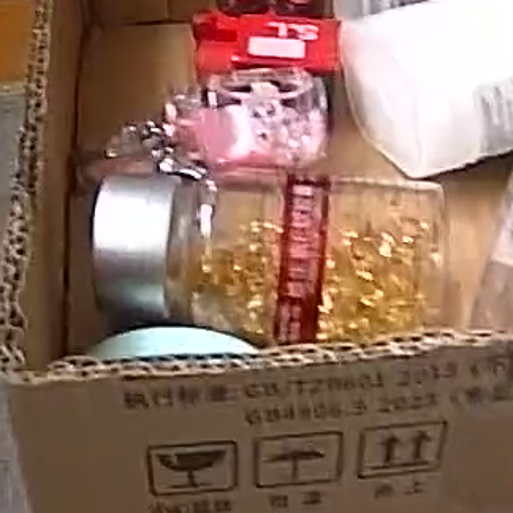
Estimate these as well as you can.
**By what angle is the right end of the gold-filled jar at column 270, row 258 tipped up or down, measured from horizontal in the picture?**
2 deg down.

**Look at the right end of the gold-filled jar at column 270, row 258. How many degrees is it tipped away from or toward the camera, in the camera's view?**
2 deg away from the camera.

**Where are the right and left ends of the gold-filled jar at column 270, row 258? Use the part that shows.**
column 450, row 265 and column 89, row 250

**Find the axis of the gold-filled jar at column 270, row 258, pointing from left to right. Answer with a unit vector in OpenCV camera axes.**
(1.00, 0.04, 0.02)

